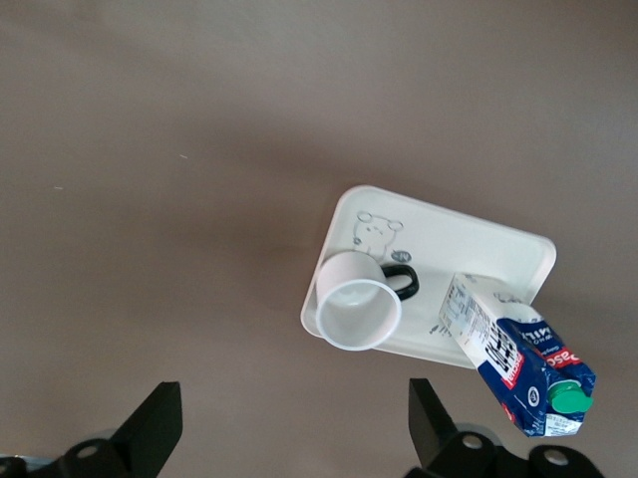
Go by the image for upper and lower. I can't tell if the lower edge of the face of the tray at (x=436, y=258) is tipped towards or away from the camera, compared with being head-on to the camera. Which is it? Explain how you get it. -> Normal (right, down, forward): x=0.06, y=0.39, z=-0.92
Result: away
